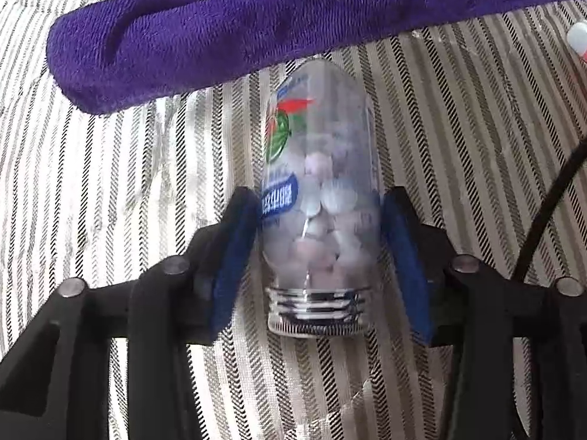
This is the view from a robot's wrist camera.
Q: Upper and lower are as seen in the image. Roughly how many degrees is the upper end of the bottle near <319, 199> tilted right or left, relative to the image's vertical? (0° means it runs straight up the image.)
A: 0°.
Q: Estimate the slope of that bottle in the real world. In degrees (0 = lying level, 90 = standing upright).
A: 8°.
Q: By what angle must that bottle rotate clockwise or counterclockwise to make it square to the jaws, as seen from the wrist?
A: Turn it clockwise by 1°.
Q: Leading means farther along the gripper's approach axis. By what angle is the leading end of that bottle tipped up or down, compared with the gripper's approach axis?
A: Up by 55°.
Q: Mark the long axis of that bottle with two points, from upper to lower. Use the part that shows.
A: <318, 59> and <320, 337>
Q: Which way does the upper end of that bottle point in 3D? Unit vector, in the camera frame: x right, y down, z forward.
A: (0.01, -1.00, 0.03)
